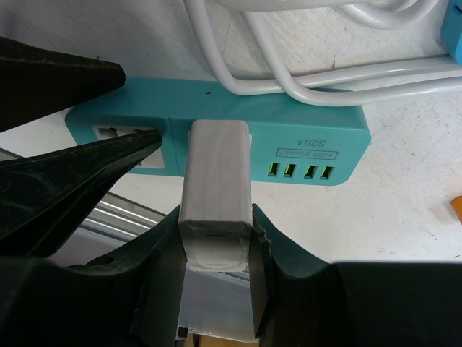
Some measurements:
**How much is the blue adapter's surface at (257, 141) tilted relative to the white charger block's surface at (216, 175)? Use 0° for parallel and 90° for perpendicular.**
84°.

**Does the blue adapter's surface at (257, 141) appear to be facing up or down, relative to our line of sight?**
Down.

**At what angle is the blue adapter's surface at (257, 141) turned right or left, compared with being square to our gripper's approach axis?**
Left by 2°.

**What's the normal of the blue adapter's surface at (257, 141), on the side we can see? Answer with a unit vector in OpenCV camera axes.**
x=-0.05, y=0.75, z=-0.66

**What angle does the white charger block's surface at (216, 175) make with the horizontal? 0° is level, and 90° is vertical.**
87°.

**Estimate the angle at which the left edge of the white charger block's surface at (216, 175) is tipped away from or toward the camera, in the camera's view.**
Away by 4°.

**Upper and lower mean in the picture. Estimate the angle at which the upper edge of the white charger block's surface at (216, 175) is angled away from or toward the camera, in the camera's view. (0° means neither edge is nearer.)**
Away by 35°.

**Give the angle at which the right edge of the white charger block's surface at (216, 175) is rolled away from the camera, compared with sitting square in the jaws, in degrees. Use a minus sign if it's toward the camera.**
-1

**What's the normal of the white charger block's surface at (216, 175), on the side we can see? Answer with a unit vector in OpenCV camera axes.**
x=-0.02, y=-0.57, z=-0.82

